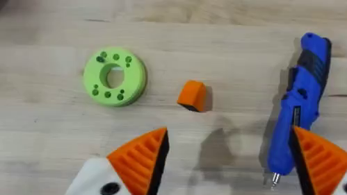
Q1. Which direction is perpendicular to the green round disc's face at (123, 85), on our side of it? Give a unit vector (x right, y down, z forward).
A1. x=-0.24, y=-0.15, z=-0.96

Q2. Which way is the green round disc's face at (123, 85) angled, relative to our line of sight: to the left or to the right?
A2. To the left

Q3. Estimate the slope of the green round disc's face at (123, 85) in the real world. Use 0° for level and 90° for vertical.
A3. 0 deg

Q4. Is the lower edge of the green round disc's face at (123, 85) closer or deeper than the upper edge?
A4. Closer

